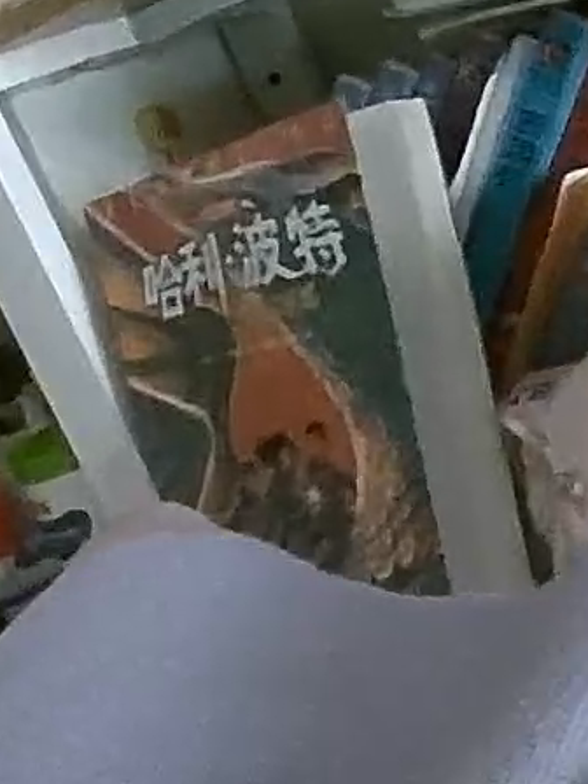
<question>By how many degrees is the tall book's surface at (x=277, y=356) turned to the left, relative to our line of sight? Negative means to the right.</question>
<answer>45</answer>
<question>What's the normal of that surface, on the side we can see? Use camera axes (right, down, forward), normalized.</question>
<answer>(-0.69, 0.20, -0.69)</answer>
